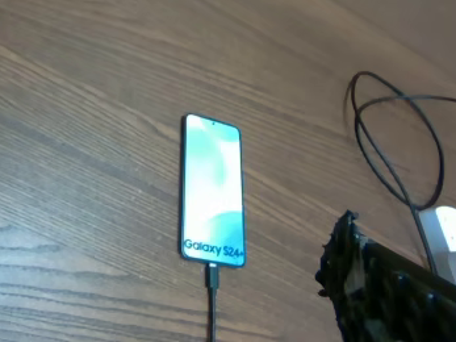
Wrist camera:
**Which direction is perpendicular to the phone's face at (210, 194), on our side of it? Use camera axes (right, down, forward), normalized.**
x=0.58, y=-0.26, z=-0.77

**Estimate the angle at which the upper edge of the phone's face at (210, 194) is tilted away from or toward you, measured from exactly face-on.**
away by 15 degrees

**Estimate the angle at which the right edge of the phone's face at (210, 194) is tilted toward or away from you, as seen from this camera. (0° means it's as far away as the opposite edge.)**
away by 34 degrees

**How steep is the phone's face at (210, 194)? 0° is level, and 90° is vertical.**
3 degrees

